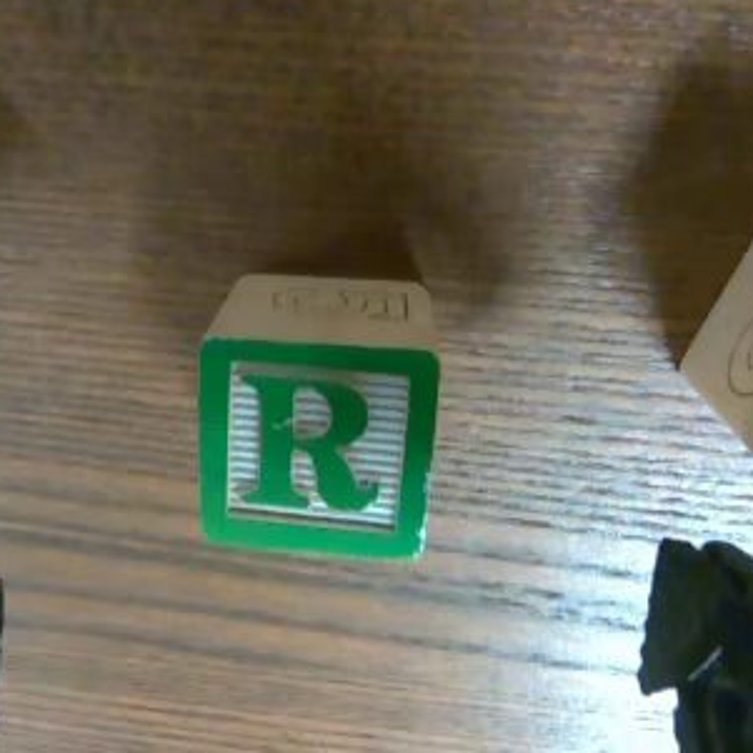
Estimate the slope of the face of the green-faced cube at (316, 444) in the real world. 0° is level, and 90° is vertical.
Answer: 2°.
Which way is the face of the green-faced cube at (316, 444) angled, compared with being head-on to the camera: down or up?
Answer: Down.
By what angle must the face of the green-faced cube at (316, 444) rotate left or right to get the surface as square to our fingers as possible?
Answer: Turn it right by 7°.
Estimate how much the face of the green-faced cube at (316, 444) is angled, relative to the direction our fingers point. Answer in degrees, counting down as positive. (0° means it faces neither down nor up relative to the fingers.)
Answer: -7
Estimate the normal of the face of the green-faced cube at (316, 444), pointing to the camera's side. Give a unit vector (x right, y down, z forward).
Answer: (-0.01, 0.38, -0.92)
